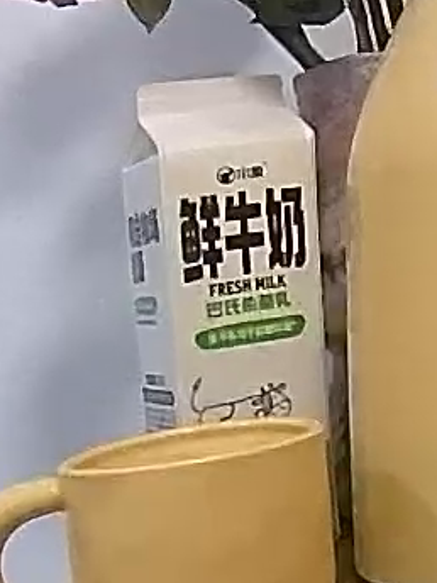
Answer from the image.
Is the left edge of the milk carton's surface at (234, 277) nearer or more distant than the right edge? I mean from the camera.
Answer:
Nearer.
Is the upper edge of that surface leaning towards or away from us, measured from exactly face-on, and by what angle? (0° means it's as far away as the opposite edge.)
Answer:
2 degrees away from us.
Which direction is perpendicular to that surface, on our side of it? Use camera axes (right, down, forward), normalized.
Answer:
x=0.26, y=-0.03, z=-0.97
